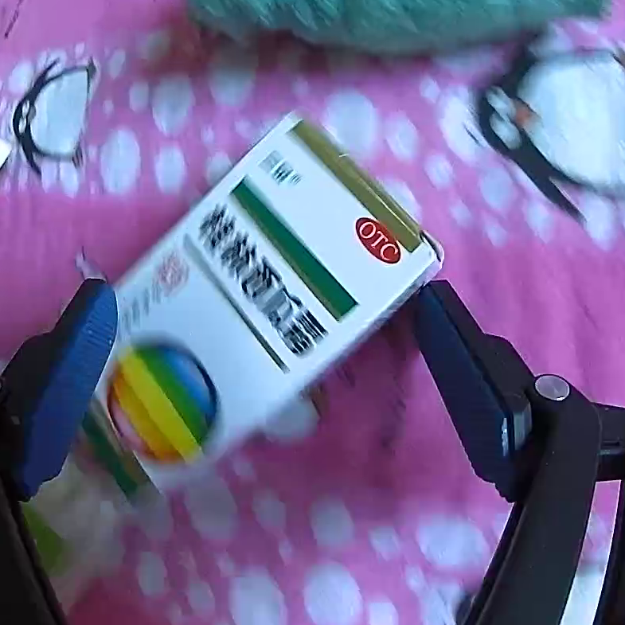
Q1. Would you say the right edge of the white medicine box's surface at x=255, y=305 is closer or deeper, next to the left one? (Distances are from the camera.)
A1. closer

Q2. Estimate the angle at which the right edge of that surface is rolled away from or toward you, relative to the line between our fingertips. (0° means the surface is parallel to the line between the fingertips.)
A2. toward by 22°

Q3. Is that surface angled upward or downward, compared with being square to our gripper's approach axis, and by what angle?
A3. up by 36°

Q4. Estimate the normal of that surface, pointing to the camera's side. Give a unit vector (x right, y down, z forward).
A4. (-0.26, -0.05, -0.96)

